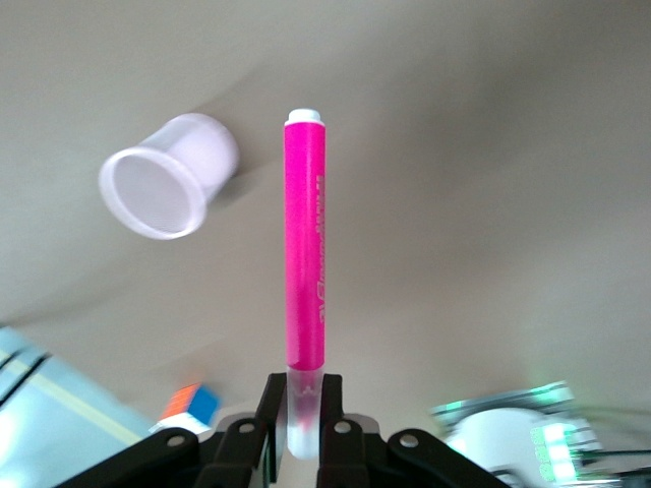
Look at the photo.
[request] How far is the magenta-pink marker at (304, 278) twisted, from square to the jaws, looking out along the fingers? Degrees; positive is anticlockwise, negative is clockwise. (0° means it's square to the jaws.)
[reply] -1
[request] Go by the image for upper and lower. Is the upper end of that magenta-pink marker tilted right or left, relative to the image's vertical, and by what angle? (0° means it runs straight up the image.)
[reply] 0 degrees
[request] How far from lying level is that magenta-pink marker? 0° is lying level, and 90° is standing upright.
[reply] 27 degrees
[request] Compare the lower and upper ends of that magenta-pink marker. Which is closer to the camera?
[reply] The upper end
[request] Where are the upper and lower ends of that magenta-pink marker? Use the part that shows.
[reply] (303, 109) and (305, 458)
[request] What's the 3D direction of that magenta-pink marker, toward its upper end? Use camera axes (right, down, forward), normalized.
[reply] (0.00, -0.98, -0.18)
